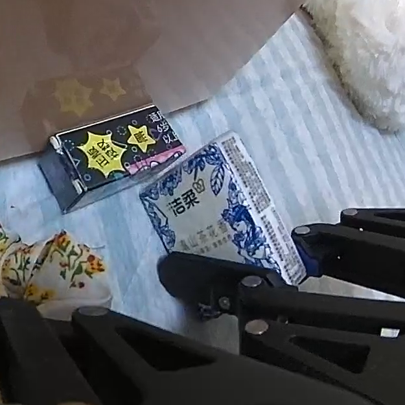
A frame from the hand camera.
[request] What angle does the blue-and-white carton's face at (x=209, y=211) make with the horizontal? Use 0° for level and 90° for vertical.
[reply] 82 degrees
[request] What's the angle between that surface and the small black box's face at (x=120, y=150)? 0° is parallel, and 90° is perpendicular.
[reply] 78 degrees
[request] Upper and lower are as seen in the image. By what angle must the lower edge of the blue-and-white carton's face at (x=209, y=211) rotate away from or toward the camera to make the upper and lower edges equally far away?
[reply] turn it toward the camera by 19 degrees
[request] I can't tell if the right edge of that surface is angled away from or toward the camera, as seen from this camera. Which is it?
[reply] toward
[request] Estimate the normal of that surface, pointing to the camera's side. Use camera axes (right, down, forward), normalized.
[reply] (-0.53, 0.27, -0.81)
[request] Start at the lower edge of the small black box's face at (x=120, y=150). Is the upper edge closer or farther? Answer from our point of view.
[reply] farther
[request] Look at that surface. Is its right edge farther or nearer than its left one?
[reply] farther
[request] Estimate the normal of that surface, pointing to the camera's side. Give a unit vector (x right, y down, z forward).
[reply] (0.57, -0.35, -0.74)
